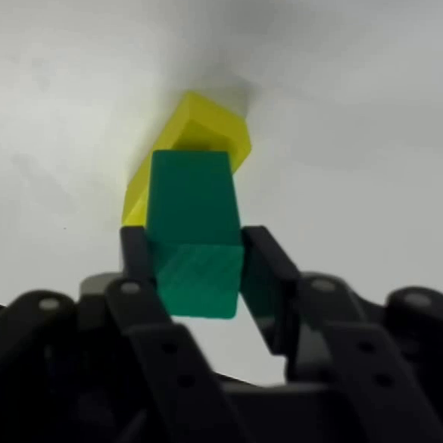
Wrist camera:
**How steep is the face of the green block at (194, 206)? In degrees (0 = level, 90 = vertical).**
89°

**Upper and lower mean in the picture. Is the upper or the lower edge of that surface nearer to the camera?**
the lower edge

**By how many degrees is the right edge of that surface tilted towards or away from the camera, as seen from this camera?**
away from the camera by 5°

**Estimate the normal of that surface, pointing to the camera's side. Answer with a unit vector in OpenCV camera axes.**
[0.08, -0.81, -0.58]

